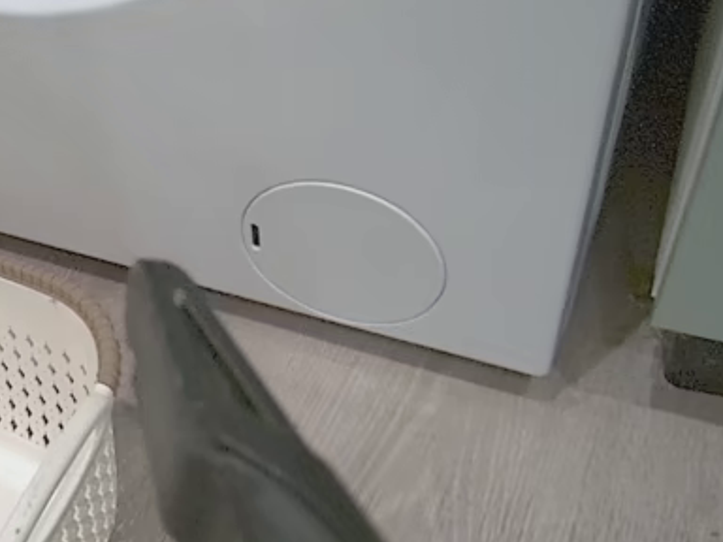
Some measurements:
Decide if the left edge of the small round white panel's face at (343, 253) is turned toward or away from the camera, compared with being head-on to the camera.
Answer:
away from the camera
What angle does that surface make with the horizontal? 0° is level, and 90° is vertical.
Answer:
87°
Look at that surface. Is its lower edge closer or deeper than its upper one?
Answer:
deeper
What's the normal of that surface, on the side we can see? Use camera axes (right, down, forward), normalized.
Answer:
[-0.29, 0.72, -0.63]
